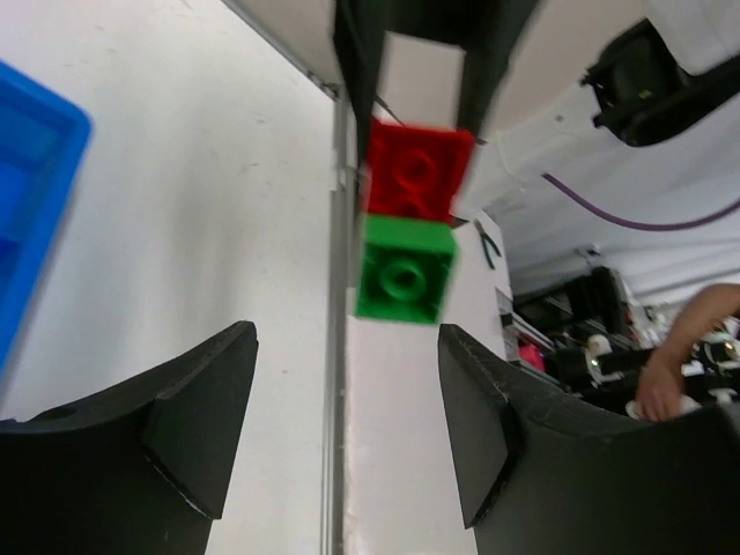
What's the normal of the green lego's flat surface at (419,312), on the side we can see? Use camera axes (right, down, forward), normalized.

x=0.02, y=0.41, z=-0.91

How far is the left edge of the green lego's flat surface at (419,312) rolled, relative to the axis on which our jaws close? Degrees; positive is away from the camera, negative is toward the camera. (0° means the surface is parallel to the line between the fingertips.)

-1

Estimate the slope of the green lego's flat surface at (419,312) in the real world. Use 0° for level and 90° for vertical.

67 degrees.

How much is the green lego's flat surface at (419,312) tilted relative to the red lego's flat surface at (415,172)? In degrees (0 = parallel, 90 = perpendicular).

4 degrees.

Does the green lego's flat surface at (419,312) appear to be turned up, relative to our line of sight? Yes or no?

No.

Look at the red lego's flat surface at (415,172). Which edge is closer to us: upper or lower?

Upper.

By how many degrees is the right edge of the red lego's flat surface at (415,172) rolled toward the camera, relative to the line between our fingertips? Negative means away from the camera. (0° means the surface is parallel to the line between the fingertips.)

-1

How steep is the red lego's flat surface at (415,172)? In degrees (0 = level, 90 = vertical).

69 degrees.

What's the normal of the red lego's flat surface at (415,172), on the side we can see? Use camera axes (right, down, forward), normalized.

x=0.02, y=0.48, z=-0.87

